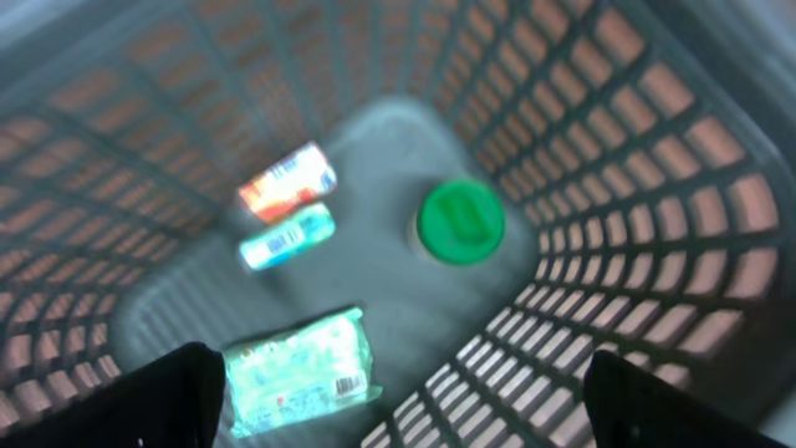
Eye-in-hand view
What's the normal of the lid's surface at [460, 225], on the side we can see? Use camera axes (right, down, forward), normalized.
[0.05, -0.10, -0.99]

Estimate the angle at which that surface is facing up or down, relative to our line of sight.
6 degrees up.

